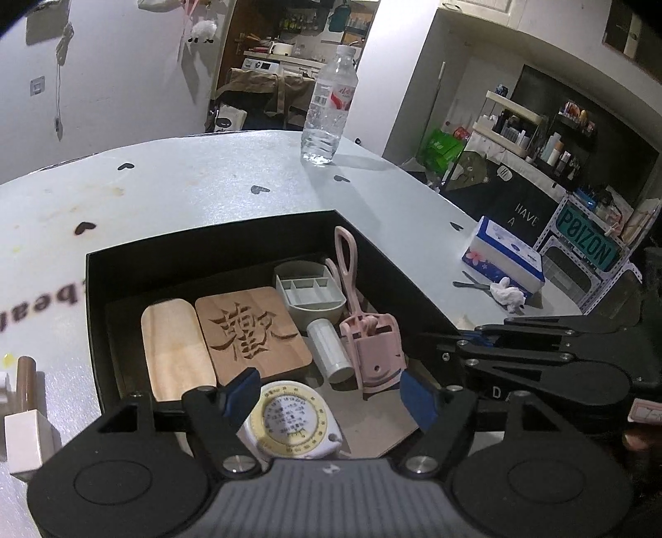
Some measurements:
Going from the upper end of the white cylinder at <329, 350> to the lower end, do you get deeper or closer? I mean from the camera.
closer

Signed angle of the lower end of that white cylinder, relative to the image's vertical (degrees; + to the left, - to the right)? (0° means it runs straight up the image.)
-21

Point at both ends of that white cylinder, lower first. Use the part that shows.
<341, 382> and <317, 319>

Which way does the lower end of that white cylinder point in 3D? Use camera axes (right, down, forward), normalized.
x=0.32, y=0.67, z=-0.67

